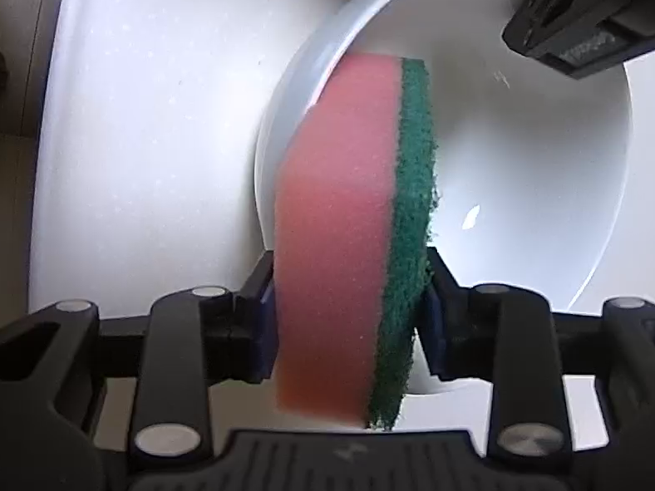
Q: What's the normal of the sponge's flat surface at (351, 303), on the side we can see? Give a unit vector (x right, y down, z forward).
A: [-0.16, 0.35, -0.93]
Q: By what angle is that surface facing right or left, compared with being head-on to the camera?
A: 8 deg left
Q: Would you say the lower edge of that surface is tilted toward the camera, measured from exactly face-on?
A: Nope
